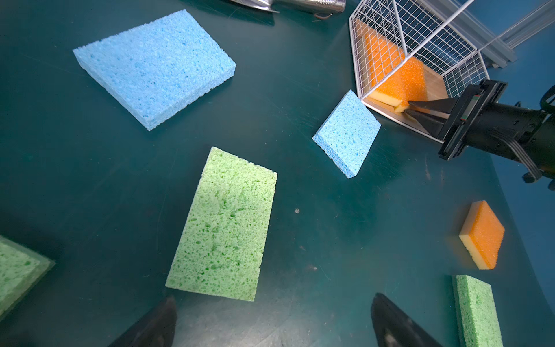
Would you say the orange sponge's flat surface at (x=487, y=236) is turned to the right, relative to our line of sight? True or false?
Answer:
True.
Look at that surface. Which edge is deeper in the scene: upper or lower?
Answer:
Upper.
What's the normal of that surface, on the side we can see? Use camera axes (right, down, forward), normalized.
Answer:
(0.42, -0.31, -0.85)
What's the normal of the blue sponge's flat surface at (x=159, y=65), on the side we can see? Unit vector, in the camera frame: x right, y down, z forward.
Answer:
(0.43, -0.33, -0.84)
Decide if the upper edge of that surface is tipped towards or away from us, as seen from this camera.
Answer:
Away.
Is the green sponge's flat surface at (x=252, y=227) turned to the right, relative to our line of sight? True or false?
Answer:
True.
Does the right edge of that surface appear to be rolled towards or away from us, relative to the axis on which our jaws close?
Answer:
Away.
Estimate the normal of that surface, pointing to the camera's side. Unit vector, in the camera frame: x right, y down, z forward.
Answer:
(0.44, -0.33, -0.84)
